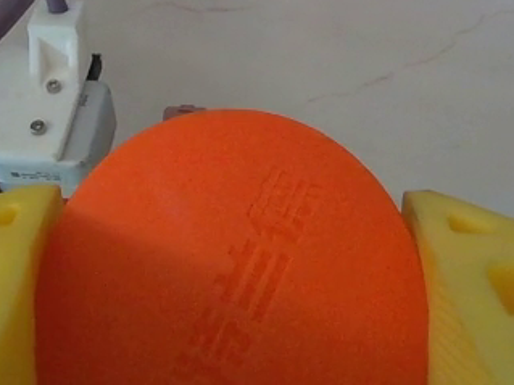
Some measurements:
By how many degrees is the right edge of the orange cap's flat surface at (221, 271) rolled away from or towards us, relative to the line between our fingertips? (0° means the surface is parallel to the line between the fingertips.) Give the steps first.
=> Normal (right, down, forward): (0.08, -0.25, -0.97)
Line between the fingertips: (1.00, 0.00, 0.04)
Result: 2° away.
